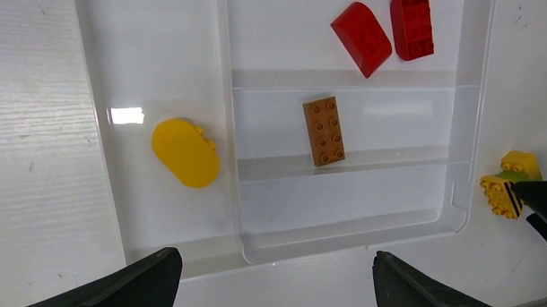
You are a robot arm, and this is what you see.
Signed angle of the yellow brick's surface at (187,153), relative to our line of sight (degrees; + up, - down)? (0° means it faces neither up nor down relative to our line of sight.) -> -6
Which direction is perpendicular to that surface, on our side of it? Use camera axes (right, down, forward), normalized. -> (0.27, 0.11, -0.96)
